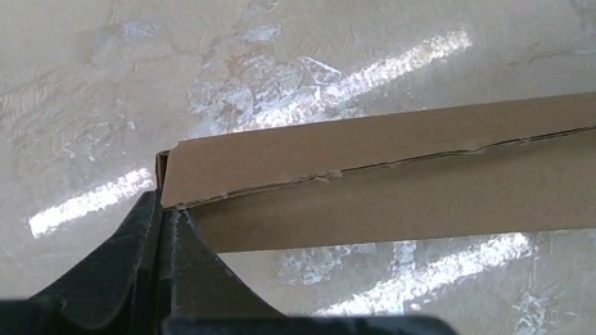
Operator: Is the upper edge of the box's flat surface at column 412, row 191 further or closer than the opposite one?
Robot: Closer
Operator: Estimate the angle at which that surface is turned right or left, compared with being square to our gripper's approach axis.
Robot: 0°
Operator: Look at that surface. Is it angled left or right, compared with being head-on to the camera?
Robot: Right
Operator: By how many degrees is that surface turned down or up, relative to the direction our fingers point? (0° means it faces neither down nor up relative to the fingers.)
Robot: Up by 25°
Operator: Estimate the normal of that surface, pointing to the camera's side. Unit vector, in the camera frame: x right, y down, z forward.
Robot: [0.19, 0.48, -0.86]
